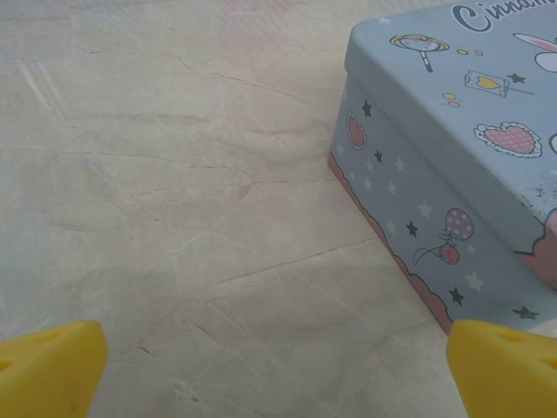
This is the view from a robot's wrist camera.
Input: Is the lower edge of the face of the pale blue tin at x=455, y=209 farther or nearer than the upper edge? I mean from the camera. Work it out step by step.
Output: Normal (right, down, forward): x=-0.91, y=0.33, z=-0.25
Result: farther
